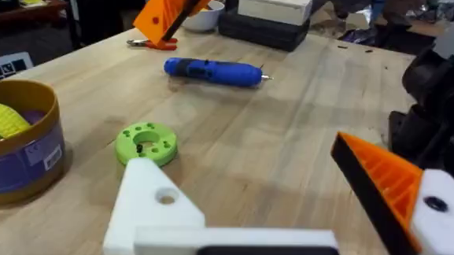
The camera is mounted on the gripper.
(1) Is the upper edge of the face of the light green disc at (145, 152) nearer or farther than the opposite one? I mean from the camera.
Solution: farther
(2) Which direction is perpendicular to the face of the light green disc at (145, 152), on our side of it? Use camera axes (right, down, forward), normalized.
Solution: (0.11, -0.80, -0.58)
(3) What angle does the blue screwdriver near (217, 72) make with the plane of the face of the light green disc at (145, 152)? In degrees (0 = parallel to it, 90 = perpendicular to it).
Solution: 2°
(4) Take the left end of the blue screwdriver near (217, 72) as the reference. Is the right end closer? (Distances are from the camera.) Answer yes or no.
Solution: yes
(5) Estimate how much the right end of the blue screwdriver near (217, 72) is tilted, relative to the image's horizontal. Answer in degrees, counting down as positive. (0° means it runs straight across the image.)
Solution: 7
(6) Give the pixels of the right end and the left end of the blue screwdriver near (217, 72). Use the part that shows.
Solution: (271, 79) and (164, 65)
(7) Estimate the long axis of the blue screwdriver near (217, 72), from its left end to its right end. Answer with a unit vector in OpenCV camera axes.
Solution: (0.98, 0.16, -0.11)
